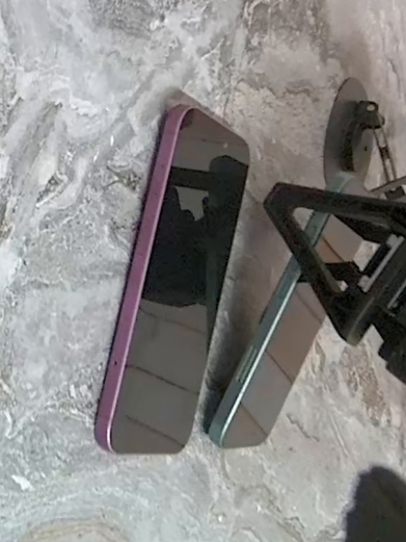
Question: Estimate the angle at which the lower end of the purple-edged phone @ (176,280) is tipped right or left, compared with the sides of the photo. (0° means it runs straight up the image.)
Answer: left by 10°

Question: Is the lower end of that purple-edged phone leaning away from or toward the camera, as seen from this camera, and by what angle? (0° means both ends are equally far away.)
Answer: away from the camera by 3°

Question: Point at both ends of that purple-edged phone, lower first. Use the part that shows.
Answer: (143,462) and (207,110)

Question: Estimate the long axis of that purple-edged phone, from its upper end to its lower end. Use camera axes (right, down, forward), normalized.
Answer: x=-0.21, y=0.98, z=0.04

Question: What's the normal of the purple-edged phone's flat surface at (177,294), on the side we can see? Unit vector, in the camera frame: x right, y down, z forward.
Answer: x=0.84, y=0.20, z=-0.50

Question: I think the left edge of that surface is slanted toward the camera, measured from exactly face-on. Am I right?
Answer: yes

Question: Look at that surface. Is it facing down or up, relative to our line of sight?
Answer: down

